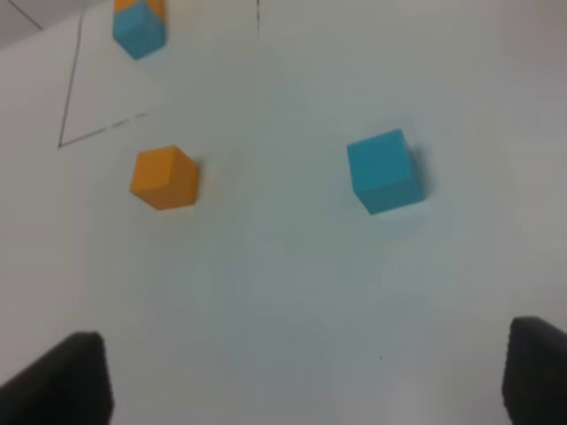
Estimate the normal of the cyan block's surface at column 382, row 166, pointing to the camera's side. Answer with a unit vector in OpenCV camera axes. x=-0.41, y=-0.46, z=-0.79
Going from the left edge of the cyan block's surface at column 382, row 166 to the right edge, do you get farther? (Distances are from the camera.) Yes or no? no
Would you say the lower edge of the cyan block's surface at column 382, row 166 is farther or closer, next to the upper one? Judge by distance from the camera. closer
